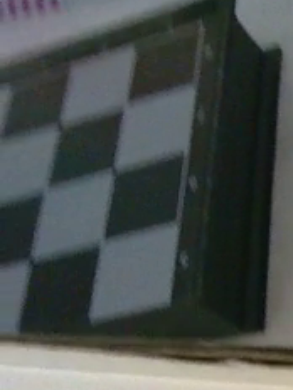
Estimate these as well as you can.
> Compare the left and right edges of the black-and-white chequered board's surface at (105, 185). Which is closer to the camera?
Right.
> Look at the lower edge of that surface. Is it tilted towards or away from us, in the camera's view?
Towards.
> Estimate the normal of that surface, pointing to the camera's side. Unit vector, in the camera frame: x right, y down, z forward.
x=-0.64, y=-0.51, z=-0.57
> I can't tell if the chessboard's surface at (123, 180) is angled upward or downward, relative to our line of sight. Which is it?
Up.
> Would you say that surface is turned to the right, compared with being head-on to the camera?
No.
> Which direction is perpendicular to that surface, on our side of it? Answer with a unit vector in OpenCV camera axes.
x=-0.64, y=-0.51, z=-0.58
